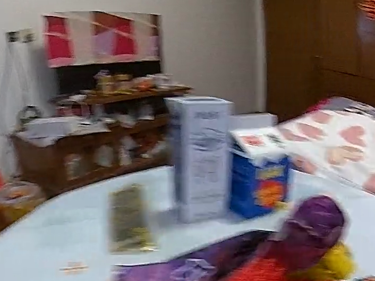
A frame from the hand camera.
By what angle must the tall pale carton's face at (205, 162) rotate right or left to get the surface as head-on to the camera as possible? Turn it 28° left.
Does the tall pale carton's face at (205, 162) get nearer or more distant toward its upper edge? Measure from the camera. Nearer.
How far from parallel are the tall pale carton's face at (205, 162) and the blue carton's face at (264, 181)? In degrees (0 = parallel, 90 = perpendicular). 9°.
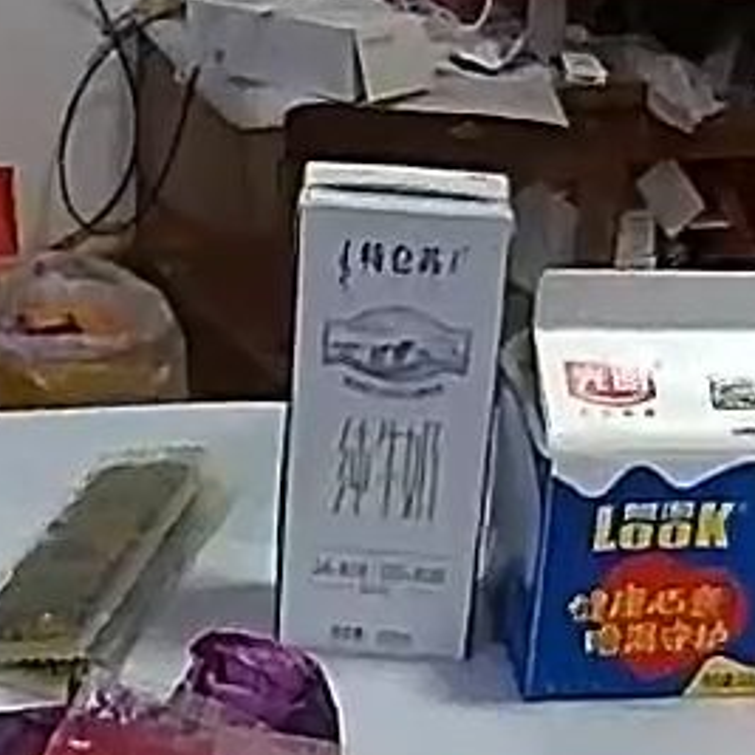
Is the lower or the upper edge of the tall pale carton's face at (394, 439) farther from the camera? Lower.
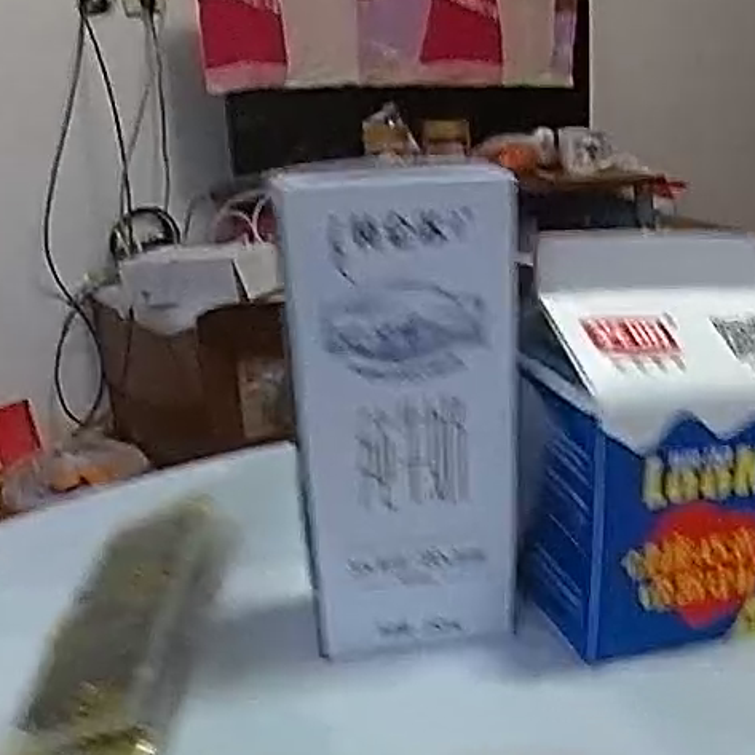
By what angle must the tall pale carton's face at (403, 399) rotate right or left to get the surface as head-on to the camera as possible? Turn it 9° left.
